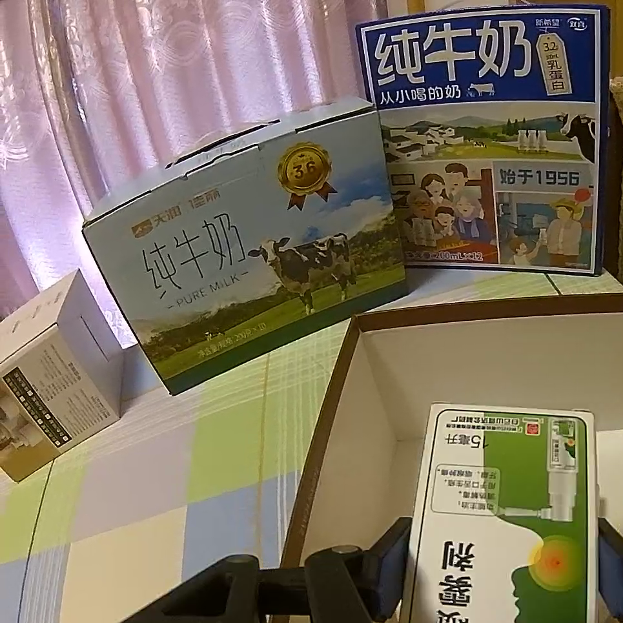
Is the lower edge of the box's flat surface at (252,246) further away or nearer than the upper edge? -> further away
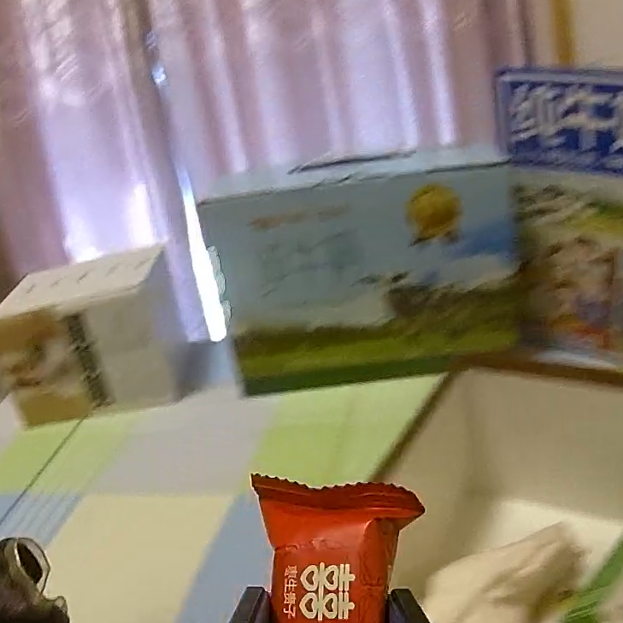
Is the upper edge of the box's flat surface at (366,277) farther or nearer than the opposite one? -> nearer
